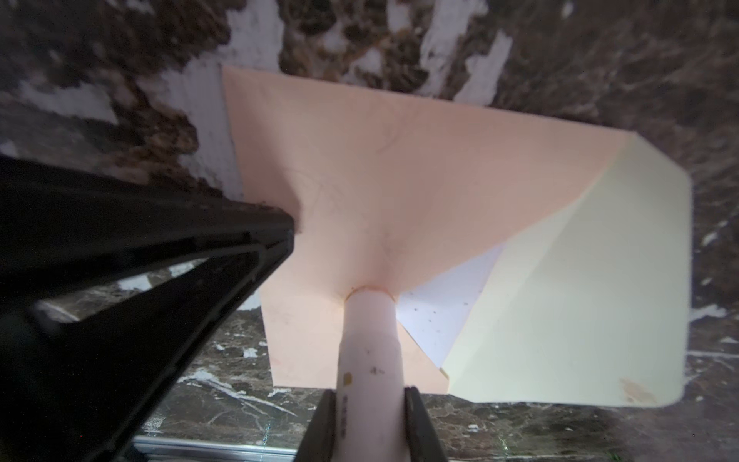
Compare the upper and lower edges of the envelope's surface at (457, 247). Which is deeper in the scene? lower
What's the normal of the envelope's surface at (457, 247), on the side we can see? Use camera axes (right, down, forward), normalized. (-0.04, 0.58, -0.81)
